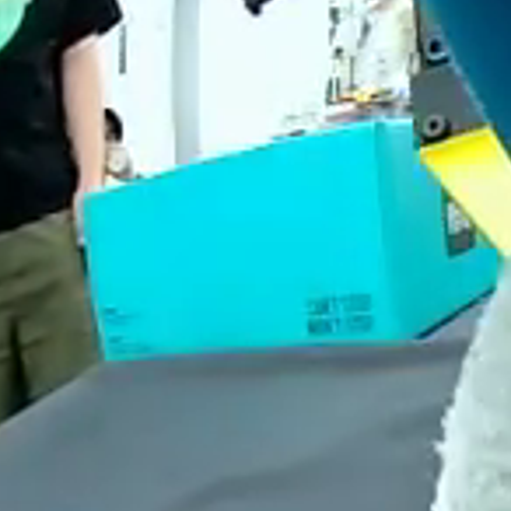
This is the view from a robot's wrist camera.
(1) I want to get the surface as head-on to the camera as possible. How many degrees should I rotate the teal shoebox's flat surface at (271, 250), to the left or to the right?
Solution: Turn it to the right by 39 degrees
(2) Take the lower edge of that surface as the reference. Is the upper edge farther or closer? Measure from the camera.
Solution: Closer
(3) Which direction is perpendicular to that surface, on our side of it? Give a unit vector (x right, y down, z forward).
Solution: [-0.63, 0.18, -0.76]
